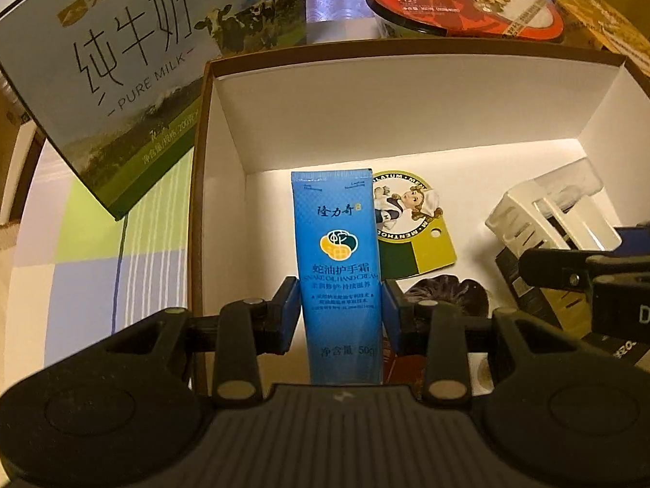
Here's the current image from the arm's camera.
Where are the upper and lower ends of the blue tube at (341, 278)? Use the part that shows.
(338, 169) and (345, 386)
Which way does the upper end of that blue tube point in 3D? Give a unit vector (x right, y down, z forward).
[-0.03, -0.99, 0.12]
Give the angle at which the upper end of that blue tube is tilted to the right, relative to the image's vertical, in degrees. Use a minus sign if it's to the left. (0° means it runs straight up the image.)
-2
